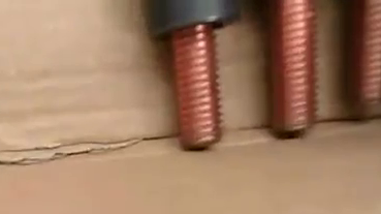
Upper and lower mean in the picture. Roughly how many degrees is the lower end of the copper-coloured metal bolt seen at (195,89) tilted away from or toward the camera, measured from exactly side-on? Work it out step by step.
Ends: lower (200,149); upper (190,26)
Axis, upper to lower (right, down, forward): x=0.13, y=0.99, z=0.06
Result: away by 2°
